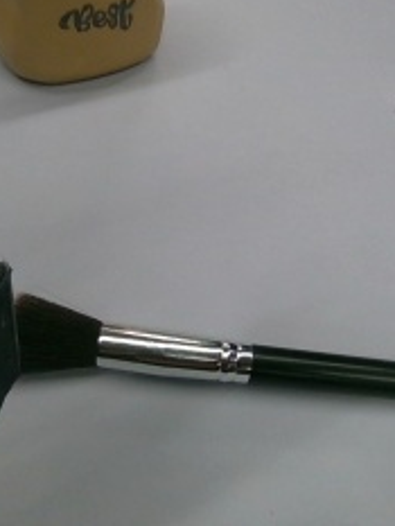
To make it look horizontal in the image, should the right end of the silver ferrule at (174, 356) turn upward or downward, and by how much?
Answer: turn it up by 8 degrees
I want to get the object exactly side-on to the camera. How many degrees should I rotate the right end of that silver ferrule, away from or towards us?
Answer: turn it towards us by 1 degree
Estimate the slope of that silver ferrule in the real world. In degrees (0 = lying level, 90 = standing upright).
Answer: 0 degrees
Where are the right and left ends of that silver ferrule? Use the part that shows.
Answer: (251, 366) and (97, 346)
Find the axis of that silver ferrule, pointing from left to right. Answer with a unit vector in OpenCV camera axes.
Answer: [0.99, 0.13, 0.03]
